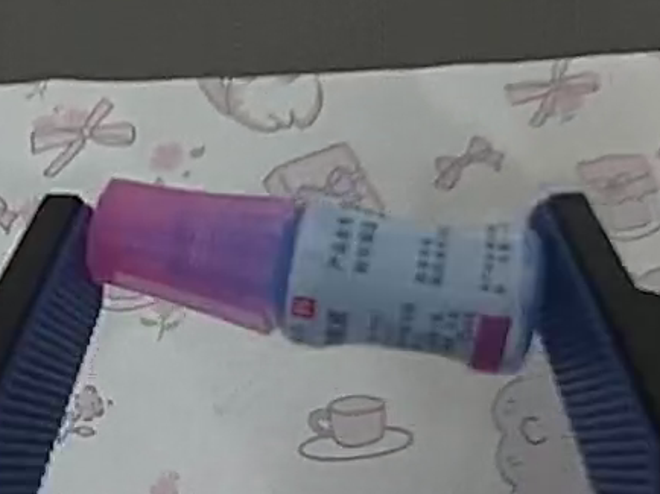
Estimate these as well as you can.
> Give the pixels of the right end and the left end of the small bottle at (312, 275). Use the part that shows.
(536, 312) and (90, 227)
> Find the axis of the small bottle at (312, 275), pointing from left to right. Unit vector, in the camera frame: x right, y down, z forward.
x=0.97, y=0.18, z=-0.18
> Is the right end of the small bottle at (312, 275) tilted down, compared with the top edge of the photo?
Yes
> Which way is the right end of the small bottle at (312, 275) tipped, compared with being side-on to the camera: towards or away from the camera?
Towards
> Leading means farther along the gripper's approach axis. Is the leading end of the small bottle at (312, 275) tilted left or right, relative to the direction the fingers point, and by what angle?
74° left
